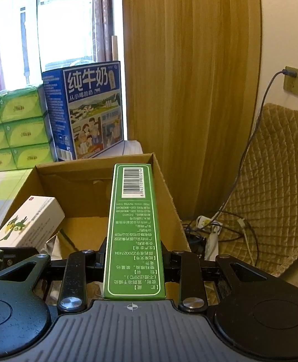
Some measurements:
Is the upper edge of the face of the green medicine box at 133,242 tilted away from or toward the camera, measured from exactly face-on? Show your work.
Normal (right, down, forward): (0.03, -0.78, -0.62)
Result: away
